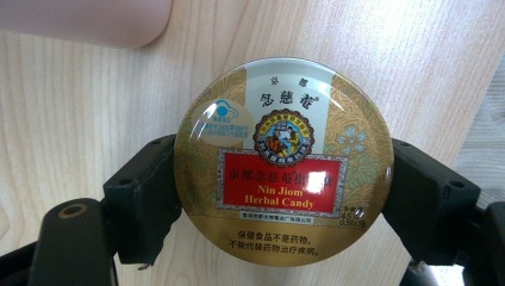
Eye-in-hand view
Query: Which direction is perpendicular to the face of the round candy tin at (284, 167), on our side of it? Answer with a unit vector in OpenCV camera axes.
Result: x=-0.06, y=0.22, z=-0.97
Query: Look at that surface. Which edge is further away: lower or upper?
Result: The lower edge.
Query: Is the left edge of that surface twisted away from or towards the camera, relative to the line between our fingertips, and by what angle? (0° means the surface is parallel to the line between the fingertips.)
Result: Away from the camera by 3°.
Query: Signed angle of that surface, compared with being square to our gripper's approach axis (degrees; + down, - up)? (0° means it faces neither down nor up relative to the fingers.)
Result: -4
